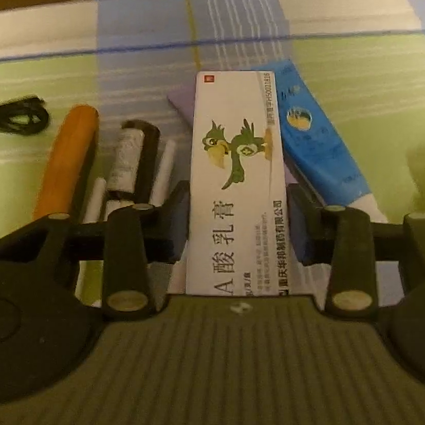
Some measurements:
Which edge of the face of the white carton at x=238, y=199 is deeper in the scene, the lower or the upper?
upper
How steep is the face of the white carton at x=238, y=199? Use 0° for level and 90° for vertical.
13°
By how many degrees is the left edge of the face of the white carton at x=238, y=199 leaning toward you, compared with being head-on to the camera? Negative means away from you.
0
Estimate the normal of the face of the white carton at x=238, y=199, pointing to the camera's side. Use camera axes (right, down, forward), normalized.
[-0.06, -0.32, -0.94]
